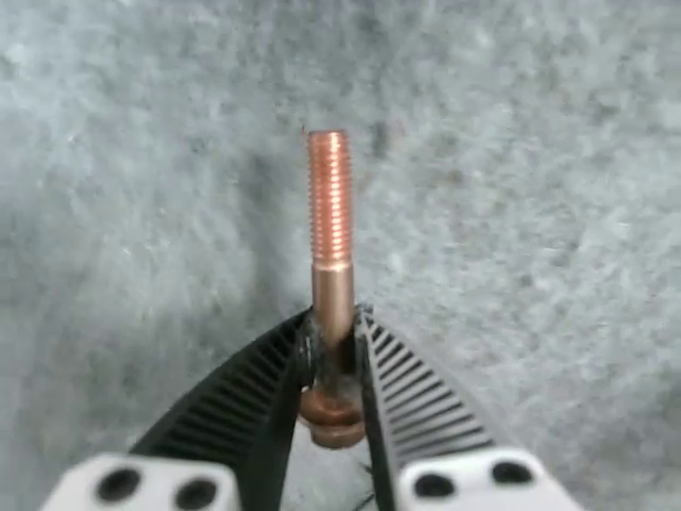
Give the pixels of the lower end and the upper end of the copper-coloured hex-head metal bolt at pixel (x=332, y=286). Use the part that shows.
(x=332, y=447) and (x=332, y=131)

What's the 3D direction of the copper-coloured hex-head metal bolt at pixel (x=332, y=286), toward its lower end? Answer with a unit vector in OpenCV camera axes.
[-0.01, 0.97, 0.24]

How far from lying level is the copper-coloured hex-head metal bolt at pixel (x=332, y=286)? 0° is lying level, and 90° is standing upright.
9°

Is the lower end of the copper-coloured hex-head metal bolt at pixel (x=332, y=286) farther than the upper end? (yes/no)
yes

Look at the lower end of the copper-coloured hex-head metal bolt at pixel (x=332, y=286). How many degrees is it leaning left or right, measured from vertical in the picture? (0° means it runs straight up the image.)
0°

